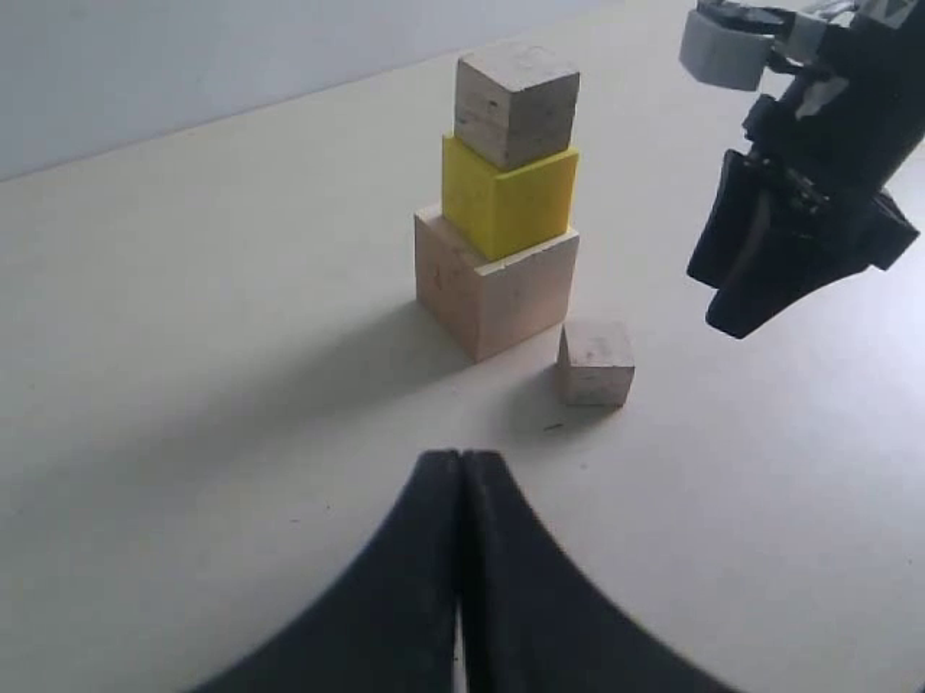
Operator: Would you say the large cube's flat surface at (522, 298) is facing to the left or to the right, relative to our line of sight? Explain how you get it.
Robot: Normal (right, down, forward): x=0.57, y=0.60, z=-0.56
Result: right
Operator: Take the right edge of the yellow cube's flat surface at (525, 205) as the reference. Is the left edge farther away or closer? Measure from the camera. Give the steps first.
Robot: Normal (right, down, forward): x=0.53, y=0.62, z=-0.58
Result: closer
